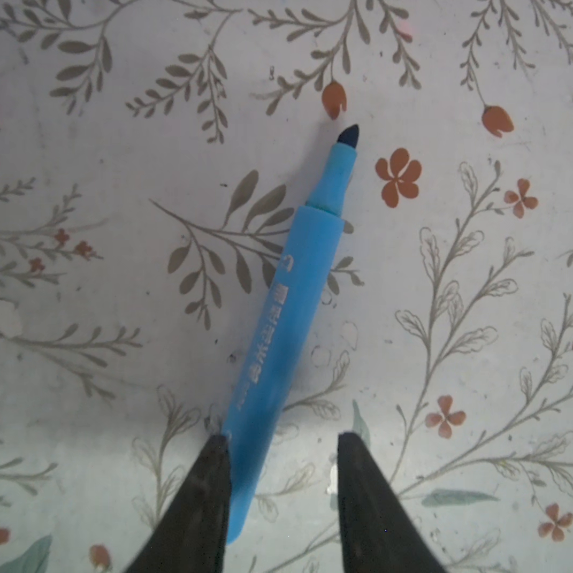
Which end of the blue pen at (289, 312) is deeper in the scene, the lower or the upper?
Lower
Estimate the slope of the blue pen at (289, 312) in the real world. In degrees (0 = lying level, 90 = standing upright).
1°
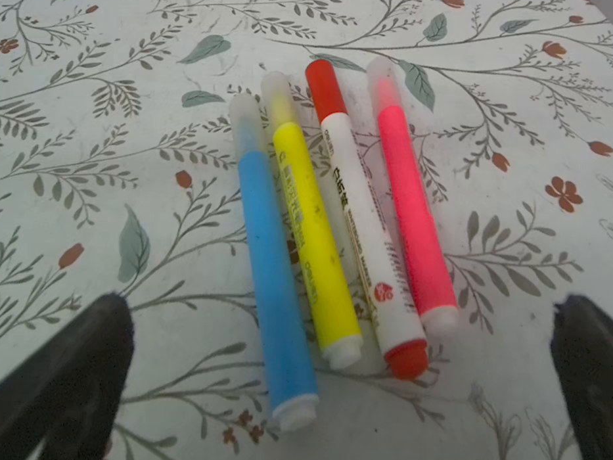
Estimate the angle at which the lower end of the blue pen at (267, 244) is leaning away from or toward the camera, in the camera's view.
32° toward
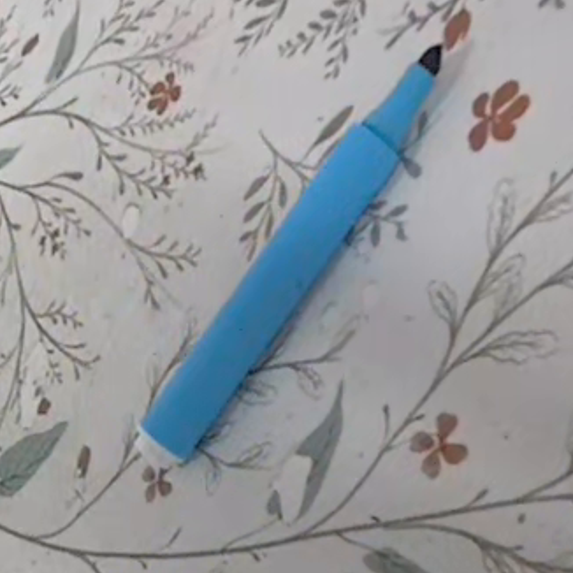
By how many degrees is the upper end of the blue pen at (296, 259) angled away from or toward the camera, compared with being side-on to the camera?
2° away
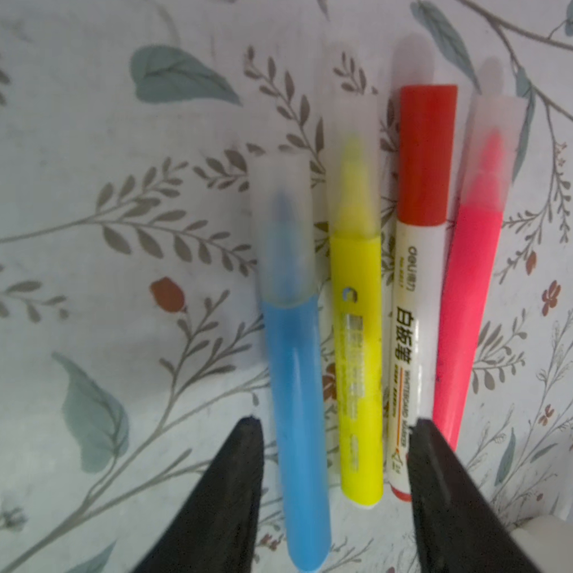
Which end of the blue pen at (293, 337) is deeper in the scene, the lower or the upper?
Lower
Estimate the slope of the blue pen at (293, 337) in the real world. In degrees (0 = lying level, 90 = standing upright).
3°
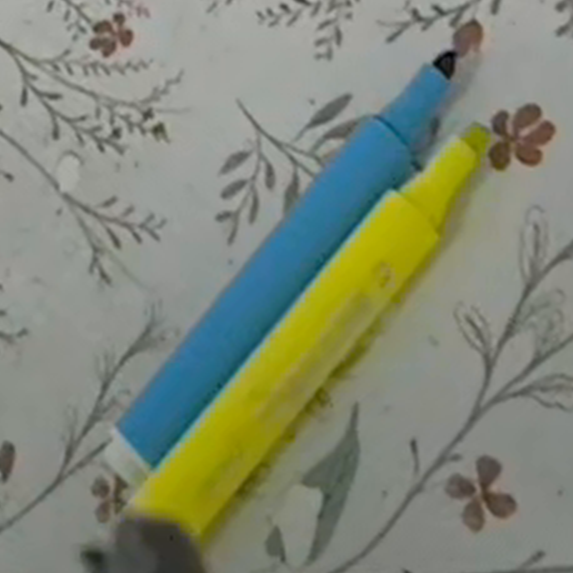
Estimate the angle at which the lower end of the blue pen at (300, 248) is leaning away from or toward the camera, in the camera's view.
11° toward
